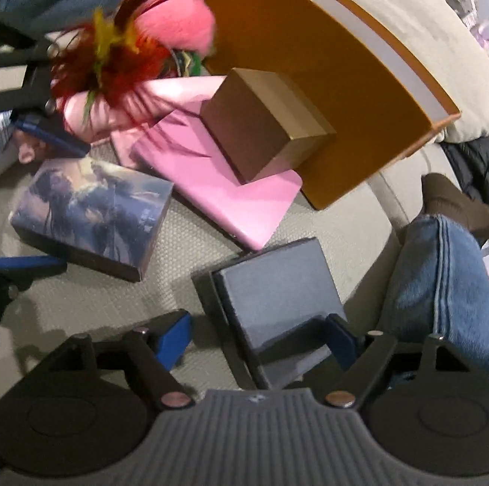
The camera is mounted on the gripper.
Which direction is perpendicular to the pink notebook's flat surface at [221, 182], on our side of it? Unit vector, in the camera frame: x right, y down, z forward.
(0.37, -0.32, -0.87)
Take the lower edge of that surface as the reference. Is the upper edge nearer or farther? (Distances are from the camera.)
Farther.
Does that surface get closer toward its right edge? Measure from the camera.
No.
